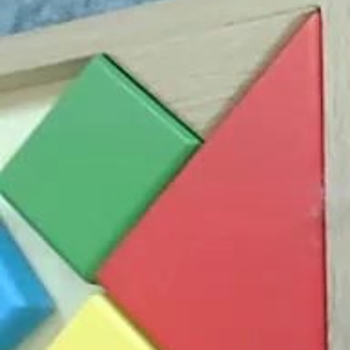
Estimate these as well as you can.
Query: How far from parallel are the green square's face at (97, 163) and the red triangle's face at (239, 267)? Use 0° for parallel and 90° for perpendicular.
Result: 1°
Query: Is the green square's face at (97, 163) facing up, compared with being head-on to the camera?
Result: Yep
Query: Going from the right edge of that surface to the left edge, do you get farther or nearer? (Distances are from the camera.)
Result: Farther
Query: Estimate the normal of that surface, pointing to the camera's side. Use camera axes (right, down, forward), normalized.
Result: (-0.61, -0.23, -0.76)
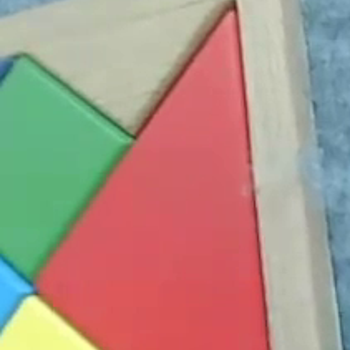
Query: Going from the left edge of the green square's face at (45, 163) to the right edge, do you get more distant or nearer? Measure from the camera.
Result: Nearer
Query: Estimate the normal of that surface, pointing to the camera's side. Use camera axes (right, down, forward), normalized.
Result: (-0.58, -0.22, -0.78)
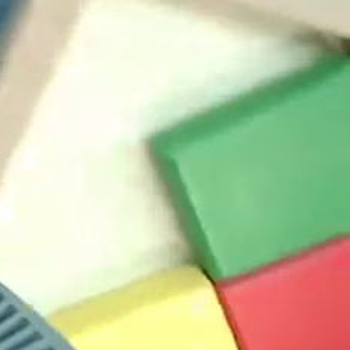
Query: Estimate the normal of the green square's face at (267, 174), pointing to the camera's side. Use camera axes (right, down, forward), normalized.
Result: (0.33, 0.46, -0.82)
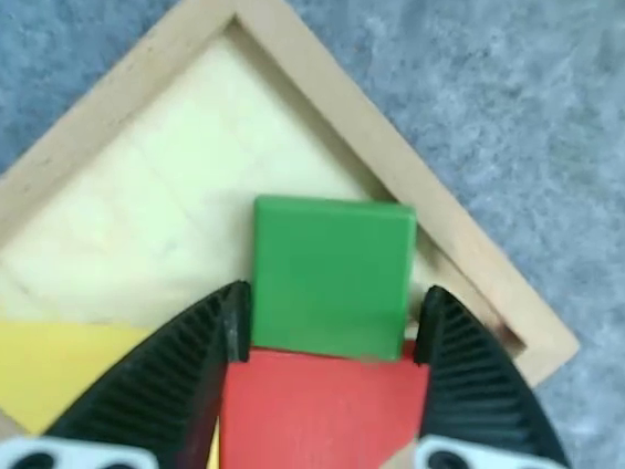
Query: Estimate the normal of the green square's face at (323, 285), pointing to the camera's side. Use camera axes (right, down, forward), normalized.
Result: (-0.03, 0.25, -0.97)
